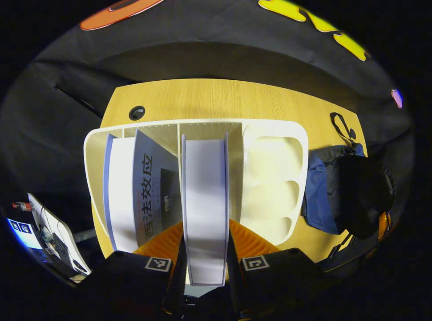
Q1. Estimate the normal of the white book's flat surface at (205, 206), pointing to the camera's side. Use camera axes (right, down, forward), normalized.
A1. [0.07, -0.16, -0.98]

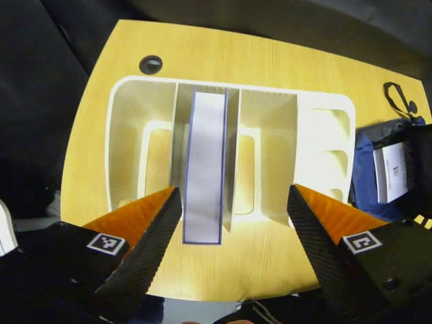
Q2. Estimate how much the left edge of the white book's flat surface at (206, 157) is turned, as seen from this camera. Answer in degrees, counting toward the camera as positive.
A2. 5

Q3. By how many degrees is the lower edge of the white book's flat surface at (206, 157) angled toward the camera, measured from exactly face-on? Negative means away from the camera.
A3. 6

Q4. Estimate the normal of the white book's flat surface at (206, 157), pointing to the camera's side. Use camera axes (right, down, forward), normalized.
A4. [0.13, -0.09, -0.99]

